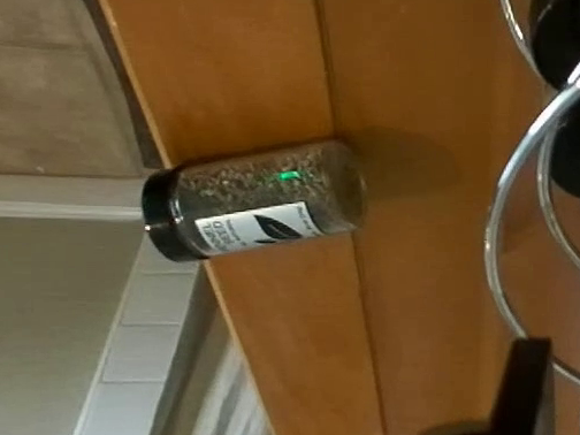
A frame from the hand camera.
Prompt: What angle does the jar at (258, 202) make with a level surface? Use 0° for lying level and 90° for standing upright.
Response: 3 deg

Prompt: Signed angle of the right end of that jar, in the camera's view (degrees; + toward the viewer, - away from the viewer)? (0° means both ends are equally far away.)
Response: 24

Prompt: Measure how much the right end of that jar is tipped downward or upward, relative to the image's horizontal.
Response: 12 deg up

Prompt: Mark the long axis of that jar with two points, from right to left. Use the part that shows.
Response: (362, 179) and (145, 226)

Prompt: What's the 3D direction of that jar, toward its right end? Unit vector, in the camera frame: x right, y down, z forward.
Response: [0.90, -0.22, -0.38]

